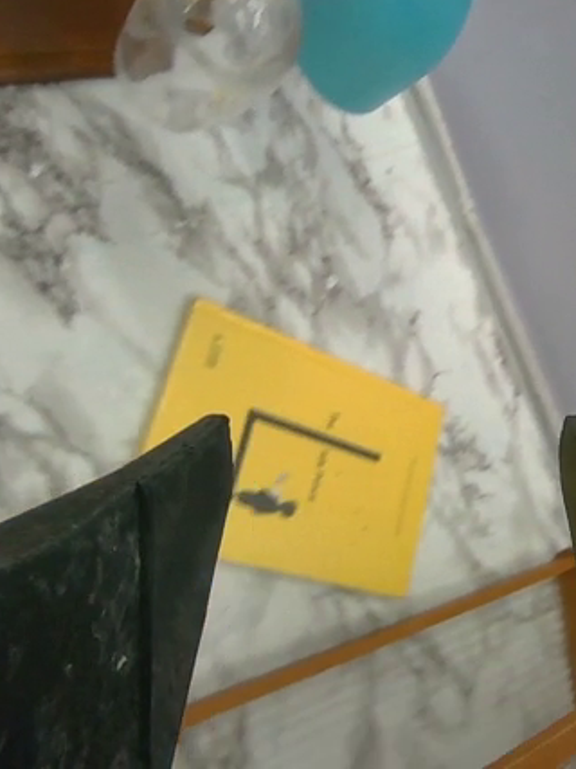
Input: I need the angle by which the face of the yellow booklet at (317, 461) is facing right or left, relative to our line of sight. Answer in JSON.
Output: {"direction": "right", "degrees": 32}
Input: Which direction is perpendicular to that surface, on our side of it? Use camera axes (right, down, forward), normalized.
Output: x=0.49, y=-0.09, z=-0.87
